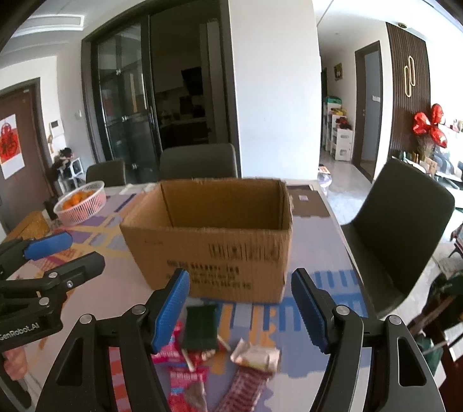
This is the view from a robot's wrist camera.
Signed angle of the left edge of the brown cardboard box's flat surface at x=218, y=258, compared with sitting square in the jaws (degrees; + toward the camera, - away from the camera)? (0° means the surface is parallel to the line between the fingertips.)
-8

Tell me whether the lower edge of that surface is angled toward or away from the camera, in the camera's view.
Away.

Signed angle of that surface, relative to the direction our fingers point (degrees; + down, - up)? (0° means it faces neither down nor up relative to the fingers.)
20

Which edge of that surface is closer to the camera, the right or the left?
Right.

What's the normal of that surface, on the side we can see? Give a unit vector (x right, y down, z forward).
[-0.17, 0.52, -0.84]

